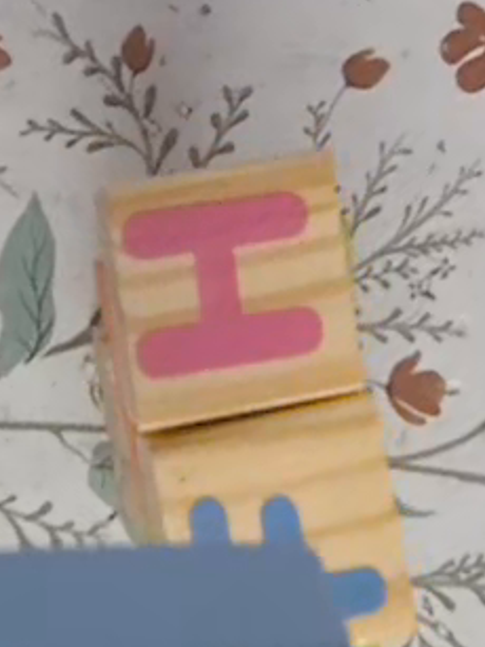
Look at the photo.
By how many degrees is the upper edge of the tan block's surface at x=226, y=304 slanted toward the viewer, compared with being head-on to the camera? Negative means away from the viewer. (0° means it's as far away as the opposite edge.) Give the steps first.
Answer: Normal (right, down, forward): x=0.21, y=0.08, z=-0.98
Result: 4
